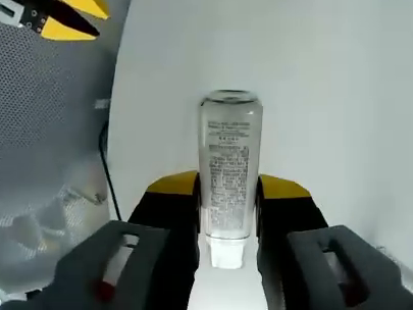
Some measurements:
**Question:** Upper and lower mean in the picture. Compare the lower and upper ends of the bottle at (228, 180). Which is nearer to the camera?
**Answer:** the upper end

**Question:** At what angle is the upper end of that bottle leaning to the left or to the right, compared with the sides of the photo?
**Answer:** to the right by 2 deg

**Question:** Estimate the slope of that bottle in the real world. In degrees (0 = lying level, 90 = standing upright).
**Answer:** 11 deg

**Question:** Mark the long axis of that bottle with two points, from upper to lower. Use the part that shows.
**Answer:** (231, 90) and (224, 268)

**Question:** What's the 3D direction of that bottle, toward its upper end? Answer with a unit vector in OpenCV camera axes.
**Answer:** x=0.00, y=-0.89, z=-0.45

